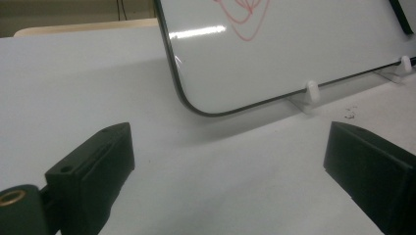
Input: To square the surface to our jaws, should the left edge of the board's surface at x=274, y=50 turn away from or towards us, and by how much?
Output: Turn it away from us by 22 degrees
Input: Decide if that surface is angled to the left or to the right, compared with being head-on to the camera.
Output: Right
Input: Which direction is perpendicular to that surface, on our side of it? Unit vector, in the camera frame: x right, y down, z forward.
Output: (0.37, 0.02, -0.93)
